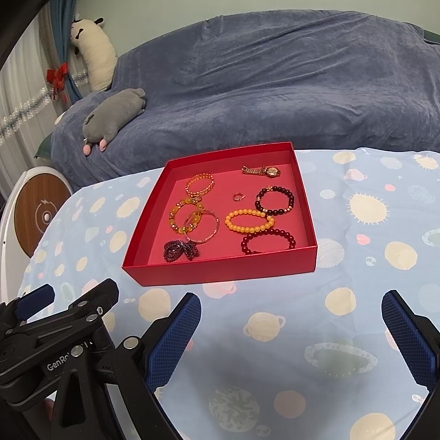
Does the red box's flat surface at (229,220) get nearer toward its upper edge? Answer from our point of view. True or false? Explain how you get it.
Normal (right, down, forward): (-0.27, -0.68, -0.68)
Result: false

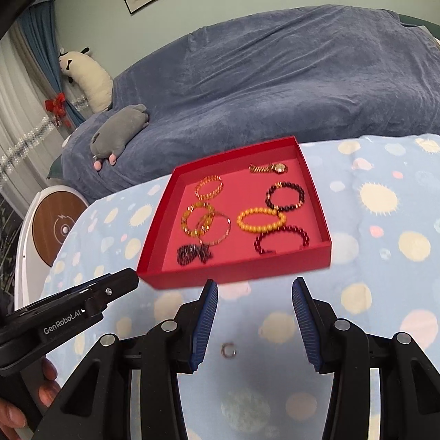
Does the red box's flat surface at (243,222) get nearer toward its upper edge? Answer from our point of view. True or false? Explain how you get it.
Normal (right, down, forward): (-0.37, -0.66, -0.66)
Result: false

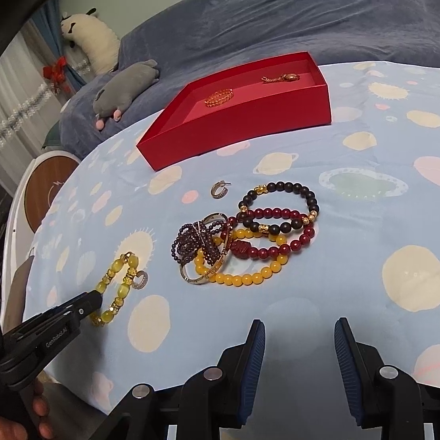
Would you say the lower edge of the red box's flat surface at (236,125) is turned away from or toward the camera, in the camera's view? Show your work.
Normal (right, down, forward): (-0.11, 0.78, -0.62)
Result: away from the camera

